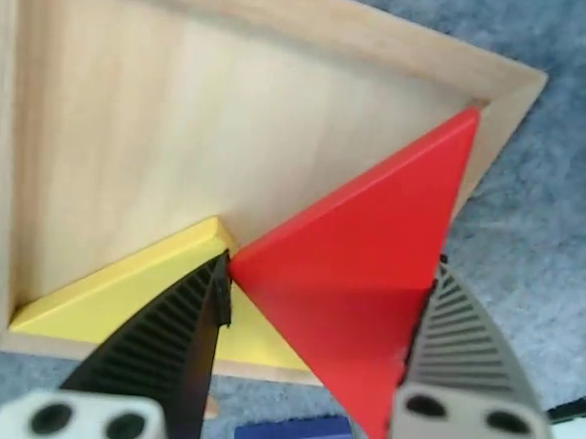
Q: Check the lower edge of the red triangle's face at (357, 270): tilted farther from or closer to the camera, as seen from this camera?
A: farther
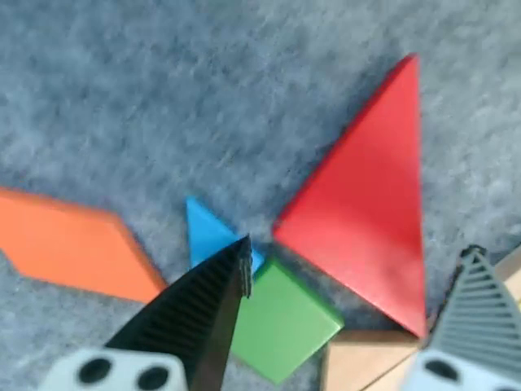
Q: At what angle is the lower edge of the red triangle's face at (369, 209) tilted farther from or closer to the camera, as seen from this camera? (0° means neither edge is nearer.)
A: 16 deg farther
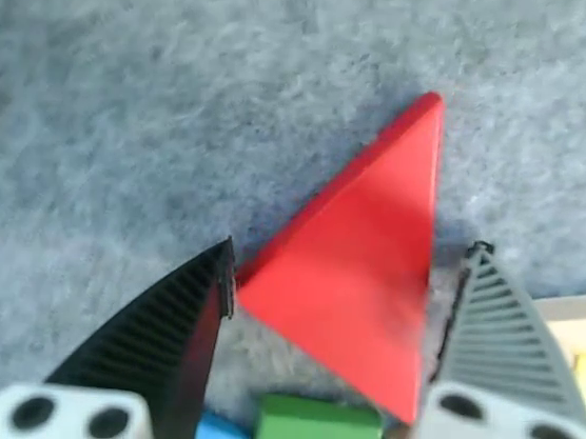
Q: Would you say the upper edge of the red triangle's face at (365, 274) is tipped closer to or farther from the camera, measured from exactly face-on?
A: closer
